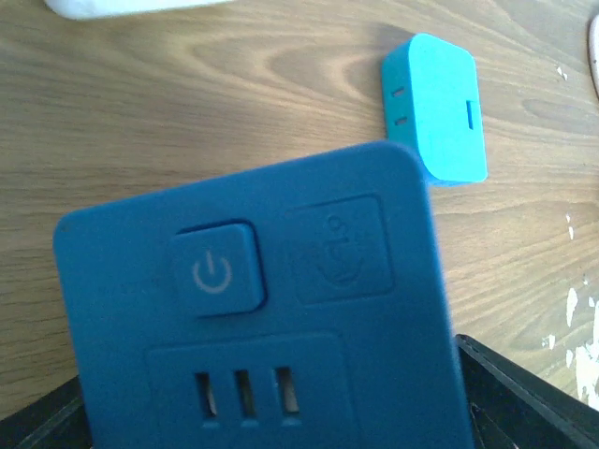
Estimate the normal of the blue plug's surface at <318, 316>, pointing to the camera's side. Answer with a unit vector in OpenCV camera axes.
x=-0.17, y=0.04, z=-0.98
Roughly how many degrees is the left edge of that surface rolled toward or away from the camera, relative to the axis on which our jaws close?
9° away from the camera.
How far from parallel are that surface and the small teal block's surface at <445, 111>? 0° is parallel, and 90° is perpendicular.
44°.
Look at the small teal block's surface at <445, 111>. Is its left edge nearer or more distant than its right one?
Nearer.
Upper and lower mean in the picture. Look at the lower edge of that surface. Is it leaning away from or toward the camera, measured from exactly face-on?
Toward the camera.
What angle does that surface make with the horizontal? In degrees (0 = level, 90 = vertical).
0°.
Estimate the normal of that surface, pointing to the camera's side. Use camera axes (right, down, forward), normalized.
x=0.55, y=-0.09, z=-0.83
